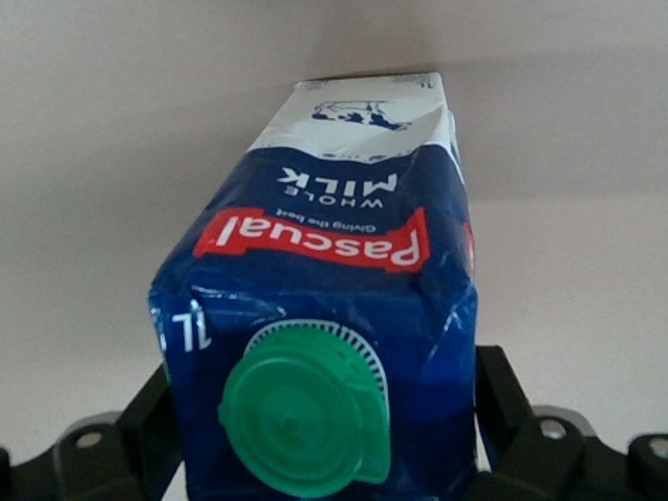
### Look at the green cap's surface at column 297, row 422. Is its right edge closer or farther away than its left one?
closer

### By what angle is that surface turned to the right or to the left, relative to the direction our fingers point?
left by 8°

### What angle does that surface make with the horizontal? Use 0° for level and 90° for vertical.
11°

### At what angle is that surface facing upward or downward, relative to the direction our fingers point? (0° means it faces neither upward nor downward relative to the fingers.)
down by 10°

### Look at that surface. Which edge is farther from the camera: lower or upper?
lower

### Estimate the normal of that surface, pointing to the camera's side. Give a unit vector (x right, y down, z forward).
[-0.19, 0.43, -0.88]

